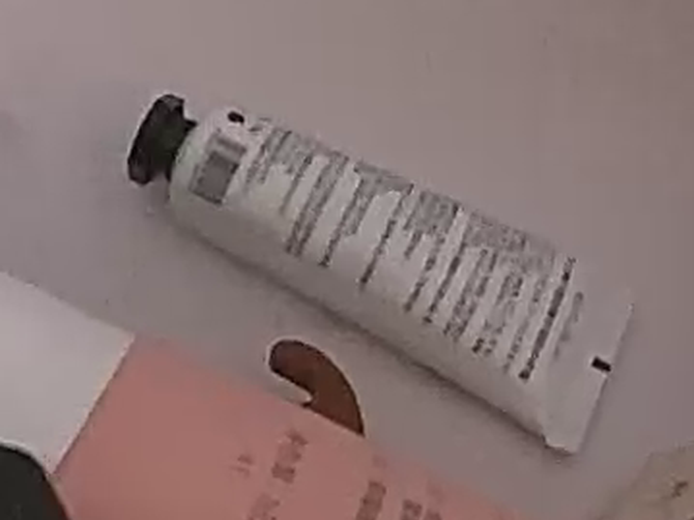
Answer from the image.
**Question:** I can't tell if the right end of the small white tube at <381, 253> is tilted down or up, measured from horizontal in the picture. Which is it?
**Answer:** down

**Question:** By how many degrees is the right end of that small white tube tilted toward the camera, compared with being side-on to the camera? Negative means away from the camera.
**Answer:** 2

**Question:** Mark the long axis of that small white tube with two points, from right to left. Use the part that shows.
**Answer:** <615, 378> and <139, 131>

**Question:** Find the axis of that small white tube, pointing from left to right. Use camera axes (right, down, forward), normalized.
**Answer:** x=0.89, y=0.45, z=-0.06

